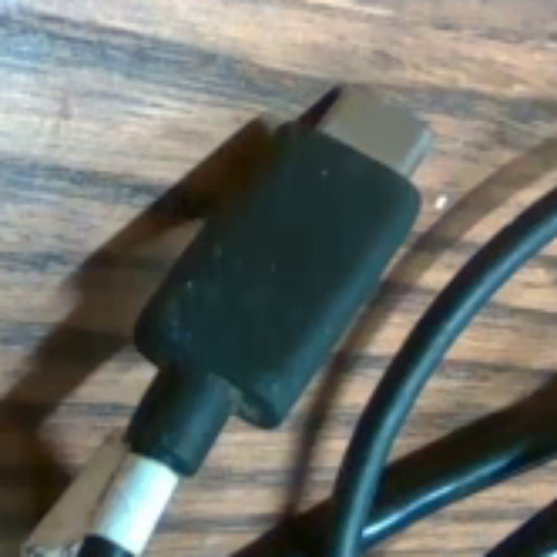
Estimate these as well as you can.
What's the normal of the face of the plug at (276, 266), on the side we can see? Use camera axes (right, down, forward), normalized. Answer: x=0.19, y=-0.22, z=-0.96
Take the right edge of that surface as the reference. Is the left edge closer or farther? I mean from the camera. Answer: Closer
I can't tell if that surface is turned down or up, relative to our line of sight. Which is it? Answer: Up
